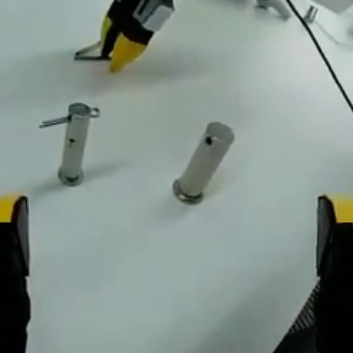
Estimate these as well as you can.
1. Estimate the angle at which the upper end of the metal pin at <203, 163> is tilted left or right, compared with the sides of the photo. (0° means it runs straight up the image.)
29 degrees right
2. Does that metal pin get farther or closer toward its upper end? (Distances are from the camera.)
Closer
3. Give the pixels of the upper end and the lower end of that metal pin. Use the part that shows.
<224, 124> and <182, 201>
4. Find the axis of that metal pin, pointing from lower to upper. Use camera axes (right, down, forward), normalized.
(0.31, -0.63, -0.71)
